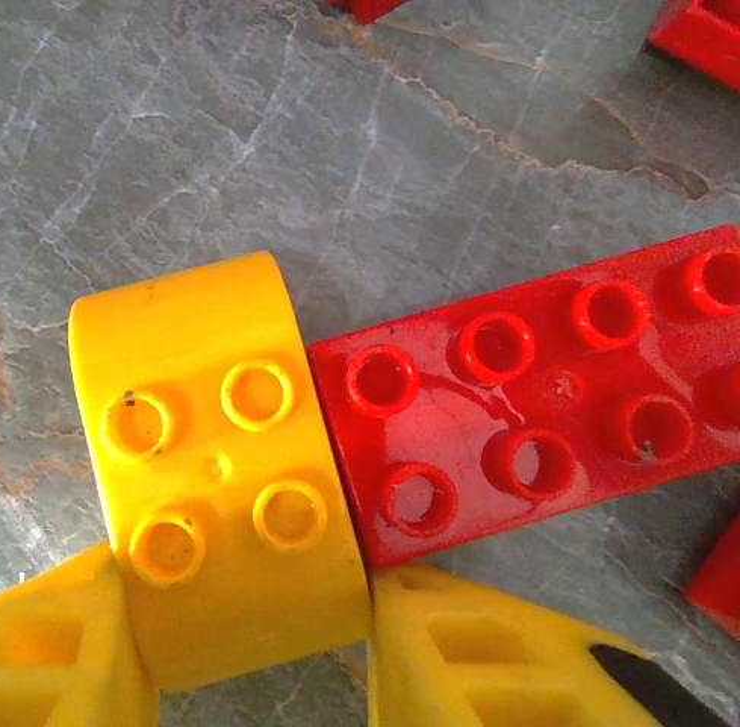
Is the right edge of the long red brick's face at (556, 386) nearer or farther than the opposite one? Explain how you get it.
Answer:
Normal (right, down, forward): (0.09, -0.13, -0.99)
Result: farther
